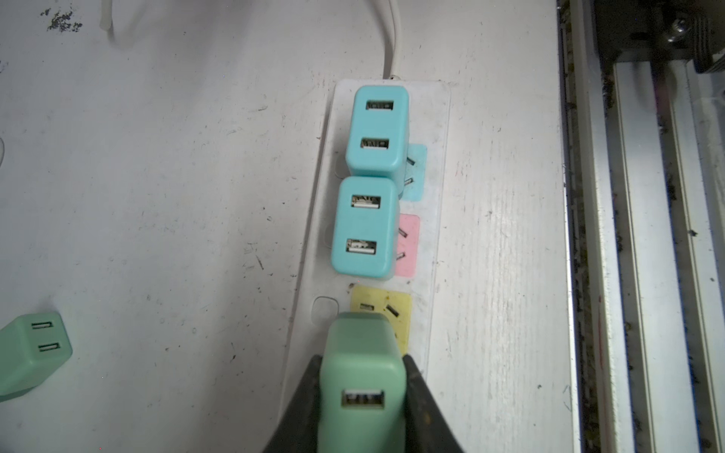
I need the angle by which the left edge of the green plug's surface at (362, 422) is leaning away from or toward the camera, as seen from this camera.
2° toward
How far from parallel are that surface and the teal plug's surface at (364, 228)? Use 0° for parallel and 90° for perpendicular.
14°
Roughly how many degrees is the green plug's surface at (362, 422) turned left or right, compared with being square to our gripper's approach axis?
1° right
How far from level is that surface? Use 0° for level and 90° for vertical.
13°
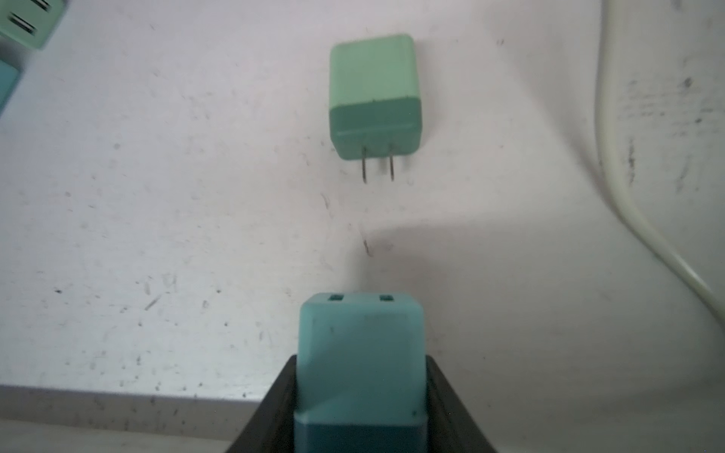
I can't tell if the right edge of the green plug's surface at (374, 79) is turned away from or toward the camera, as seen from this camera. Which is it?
Toward
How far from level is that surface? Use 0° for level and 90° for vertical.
5°
